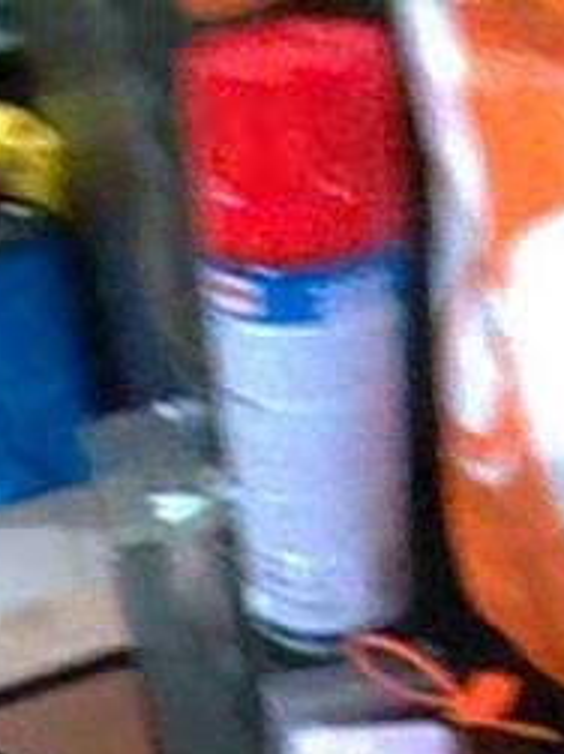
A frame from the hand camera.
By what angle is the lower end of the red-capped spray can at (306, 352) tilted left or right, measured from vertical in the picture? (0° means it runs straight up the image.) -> right by 4 degrees
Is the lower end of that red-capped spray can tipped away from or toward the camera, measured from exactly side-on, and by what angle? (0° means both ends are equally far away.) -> away by 26 degrees
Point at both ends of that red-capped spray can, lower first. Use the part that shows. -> (328, 643) and (282, 20)
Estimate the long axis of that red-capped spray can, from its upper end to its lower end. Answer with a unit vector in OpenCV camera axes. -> (0.08, 0.90, 0.43)
